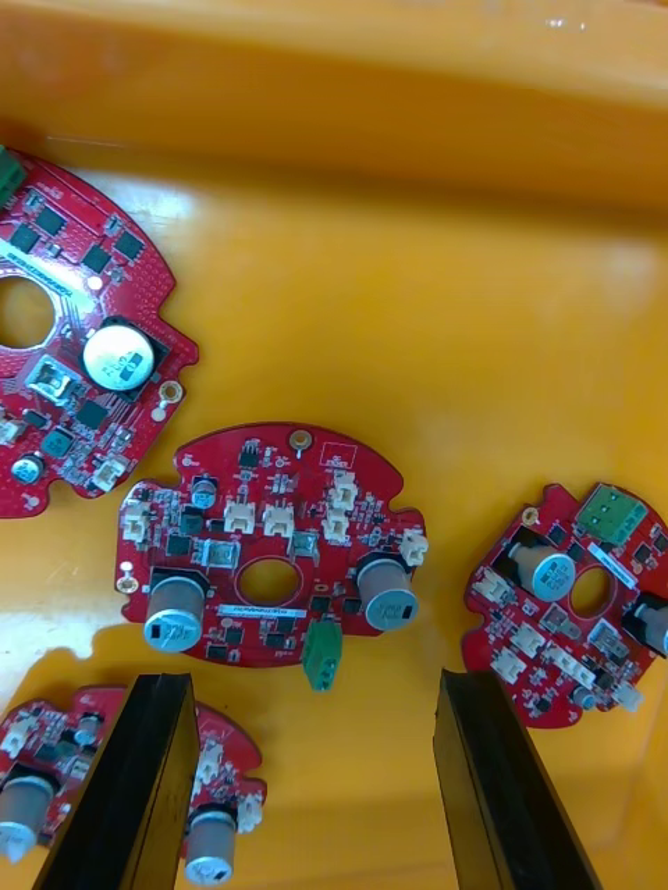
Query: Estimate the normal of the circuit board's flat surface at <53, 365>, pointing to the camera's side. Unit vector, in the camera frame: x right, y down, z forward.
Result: x=0.30, y=0.16, z=-0.94
